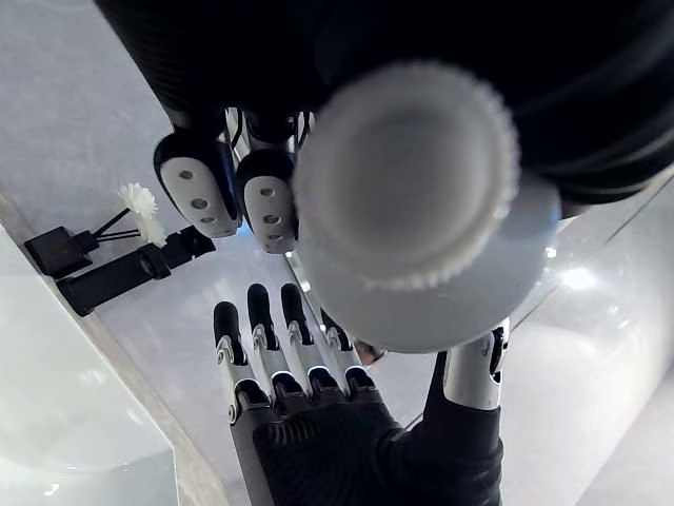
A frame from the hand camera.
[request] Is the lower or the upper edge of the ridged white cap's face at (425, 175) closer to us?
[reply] the upper edge
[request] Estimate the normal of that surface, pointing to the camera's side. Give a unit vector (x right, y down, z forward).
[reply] x=-0.22, y=0.46, z=-0.86
